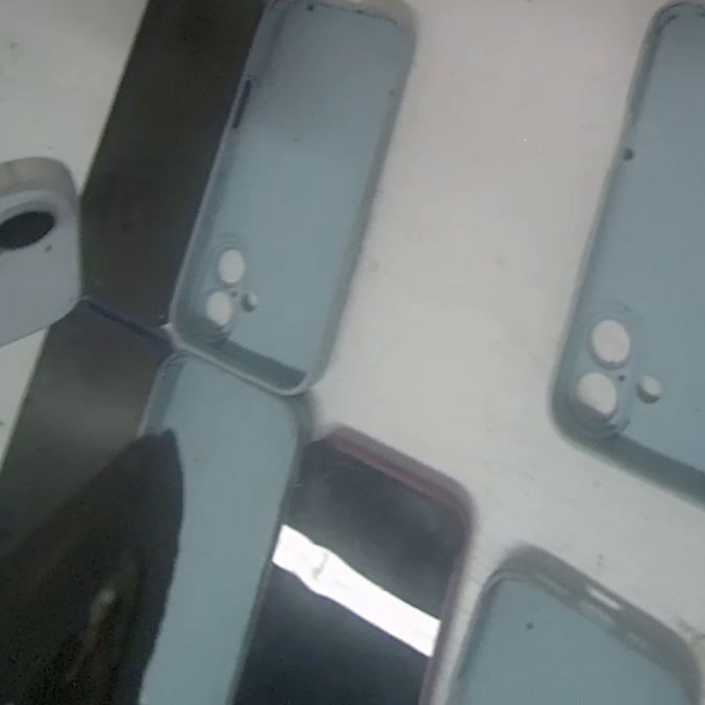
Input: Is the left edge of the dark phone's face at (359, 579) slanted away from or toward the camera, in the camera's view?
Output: Away.
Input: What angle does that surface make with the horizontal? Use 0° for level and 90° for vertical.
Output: 1°.
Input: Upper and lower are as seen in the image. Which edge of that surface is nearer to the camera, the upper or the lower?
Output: The upper edge.
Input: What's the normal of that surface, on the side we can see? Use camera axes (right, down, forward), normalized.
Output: (-0.51, 0.12, -0.86)
